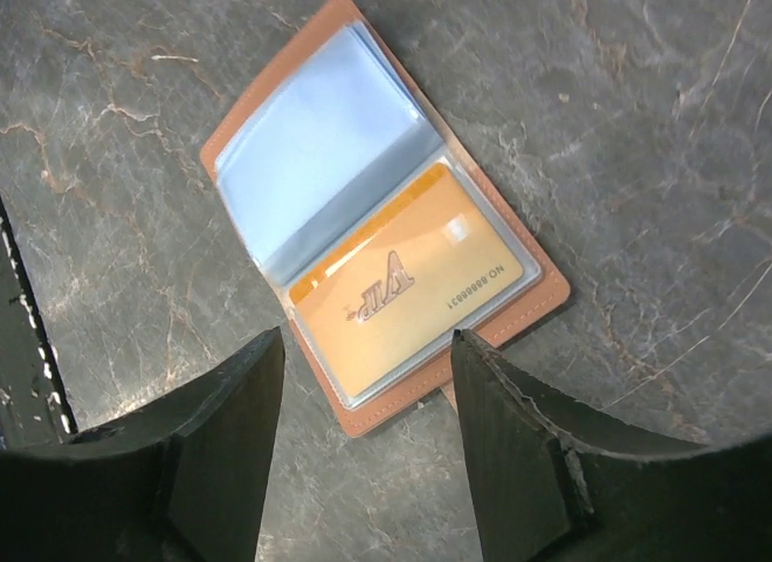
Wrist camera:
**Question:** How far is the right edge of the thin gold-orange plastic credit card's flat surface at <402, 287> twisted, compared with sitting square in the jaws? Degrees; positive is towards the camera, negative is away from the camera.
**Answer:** 24

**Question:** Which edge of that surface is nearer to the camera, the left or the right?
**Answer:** The right edge

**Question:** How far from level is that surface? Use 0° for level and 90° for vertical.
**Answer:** 0°

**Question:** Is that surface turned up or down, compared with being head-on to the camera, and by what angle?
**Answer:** 2° up

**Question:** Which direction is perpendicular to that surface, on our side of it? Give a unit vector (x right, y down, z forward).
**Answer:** x=-0.38, y=-0.05, z=-0.92

